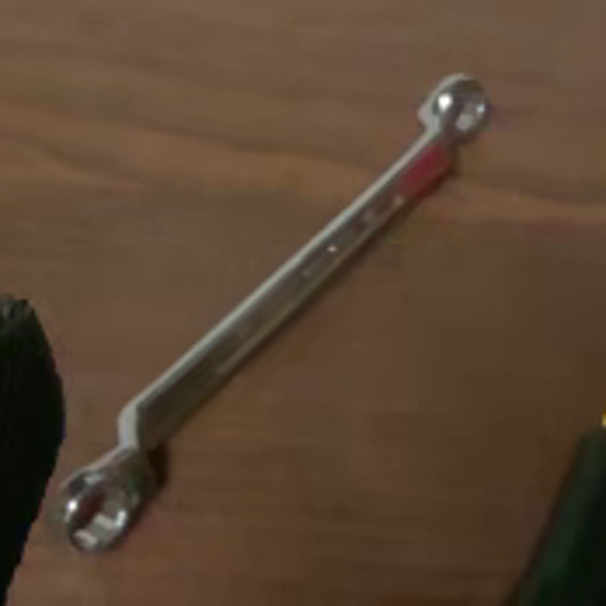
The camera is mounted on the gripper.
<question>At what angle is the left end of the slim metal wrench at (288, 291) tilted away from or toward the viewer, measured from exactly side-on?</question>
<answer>toward the viewer by 31 degrees</answer>
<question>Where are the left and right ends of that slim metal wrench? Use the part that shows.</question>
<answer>(50, 521) and (491, 96)</answer>
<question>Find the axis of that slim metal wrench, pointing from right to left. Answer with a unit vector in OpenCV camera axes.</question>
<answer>(-0.62, 0.61, -0.49)</answer>
